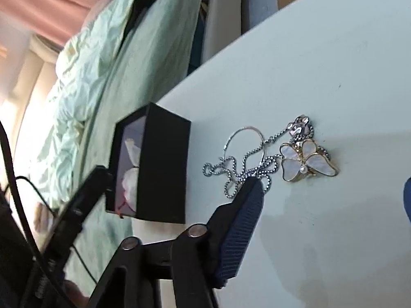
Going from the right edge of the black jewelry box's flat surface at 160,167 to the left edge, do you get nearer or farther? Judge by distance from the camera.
nearer
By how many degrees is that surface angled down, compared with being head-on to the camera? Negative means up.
-7
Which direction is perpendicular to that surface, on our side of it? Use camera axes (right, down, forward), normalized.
[0.66, -0.14, -0.73]
